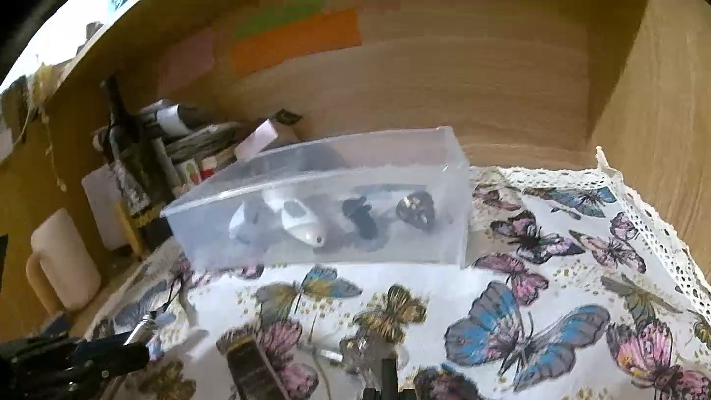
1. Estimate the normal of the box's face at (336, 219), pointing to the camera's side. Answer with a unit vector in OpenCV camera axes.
x=-0.22, y=0.42, z=-0.88
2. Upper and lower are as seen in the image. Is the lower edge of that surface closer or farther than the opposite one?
farther
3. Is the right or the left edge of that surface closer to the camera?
the right edge
